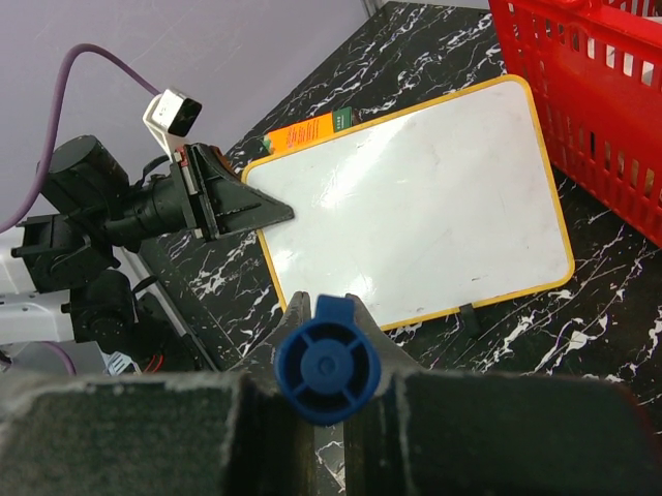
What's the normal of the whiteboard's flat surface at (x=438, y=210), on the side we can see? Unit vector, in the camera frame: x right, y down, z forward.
(-0.27, 0.15, -0.95)
